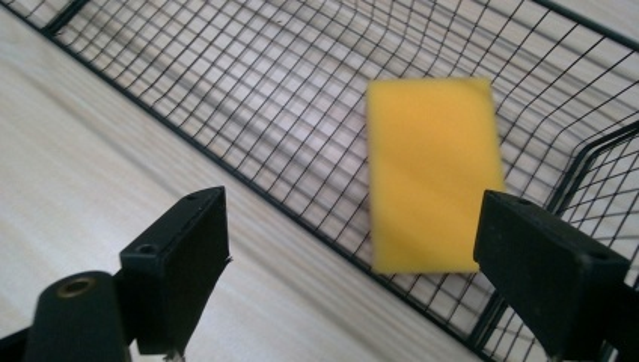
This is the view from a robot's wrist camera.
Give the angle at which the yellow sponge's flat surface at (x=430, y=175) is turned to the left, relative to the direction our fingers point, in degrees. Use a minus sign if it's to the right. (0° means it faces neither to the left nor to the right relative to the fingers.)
7
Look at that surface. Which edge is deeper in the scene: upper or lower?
upper
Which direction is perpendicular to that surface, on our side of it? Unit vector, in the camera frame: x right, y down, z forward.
(-0.10, -0.23, -0.97)
